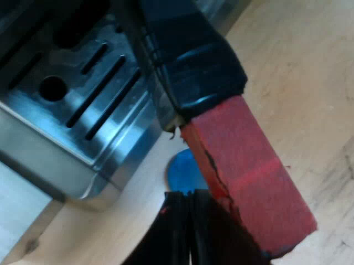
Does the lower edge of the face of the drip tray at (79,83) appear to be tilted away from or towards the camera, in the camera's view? Towards.
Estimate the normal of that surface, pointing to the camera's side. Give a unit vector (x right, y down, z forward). x=0.17, y=-0.26, z=-0.95
